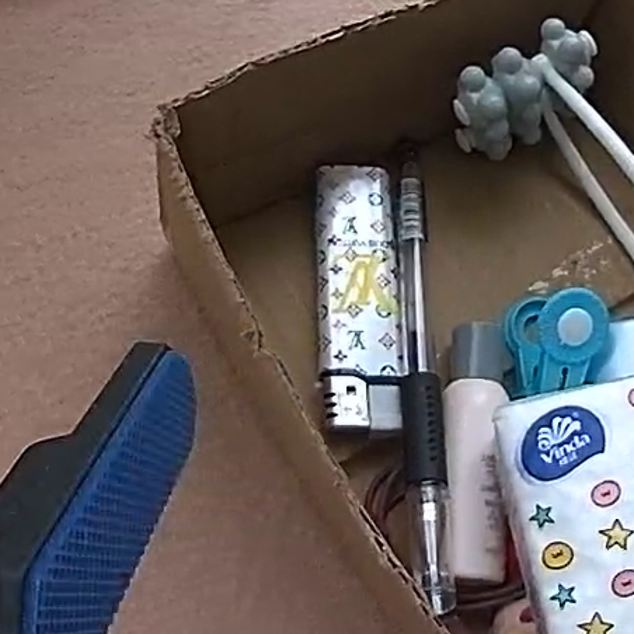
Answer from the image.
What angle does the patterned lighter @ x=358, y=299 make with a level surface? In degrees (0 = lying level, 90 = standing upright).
1 deg
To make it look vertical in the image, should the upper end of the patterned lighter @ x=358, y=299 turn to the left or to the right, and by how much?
turn it 2 deg right
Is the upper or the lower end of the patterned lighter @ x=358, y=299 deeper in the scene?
upper
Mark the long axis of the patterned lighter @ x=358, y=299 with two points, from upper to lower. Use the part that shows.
x=354, y=165 and x=364, y=432
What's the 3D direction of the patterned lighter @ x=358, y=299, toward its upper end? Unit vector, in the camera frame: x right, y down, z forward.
x=-0.01, y=-0.92, z=0.39
